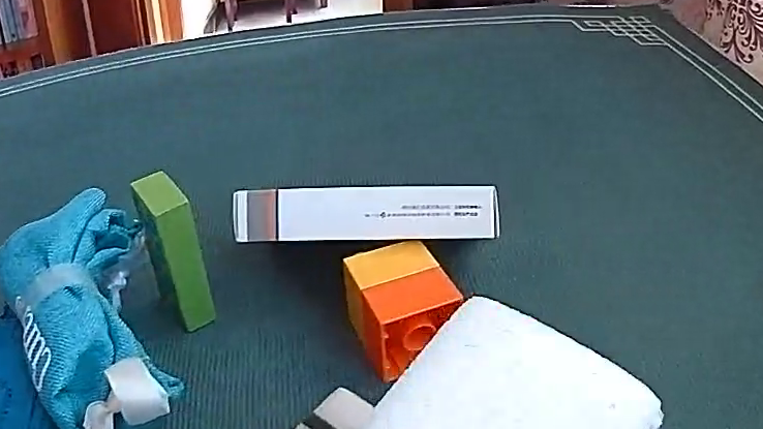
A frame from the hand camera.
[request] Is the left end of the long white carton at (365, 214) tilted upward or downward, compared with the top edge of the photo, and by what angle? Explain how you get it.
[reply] Ends: left (231, 219); right (499, 210)
Result: 2 degrees down
